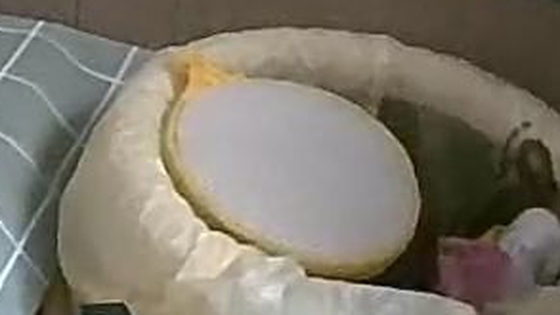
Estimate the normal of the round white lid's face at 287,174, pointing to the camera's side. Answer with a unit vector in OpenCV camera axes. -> [0.35, -0.76, -0.54]
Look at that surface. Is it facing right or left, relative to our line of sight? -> right
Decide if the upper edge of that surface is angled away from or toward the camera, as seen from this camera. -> away
